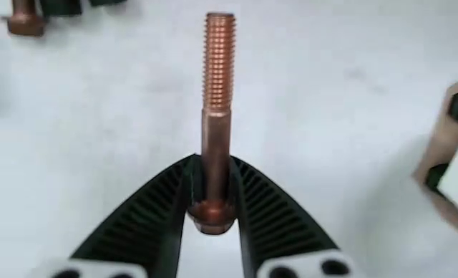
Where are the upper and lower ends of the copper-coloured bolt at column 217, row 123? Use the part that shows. column 221, row 13 and column 213, row 234
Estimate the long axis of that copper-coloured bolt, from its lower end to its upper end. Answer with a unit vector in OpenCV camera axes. x=0.04, y=-0.94, z=-0.35
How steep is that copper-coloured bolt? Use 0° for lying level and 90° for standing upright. 6°.
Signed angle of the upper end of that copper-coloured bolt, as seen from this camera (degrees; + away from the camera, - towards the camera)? -20
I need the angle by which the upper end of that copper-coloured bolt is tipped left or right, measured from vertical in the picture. 2° right.
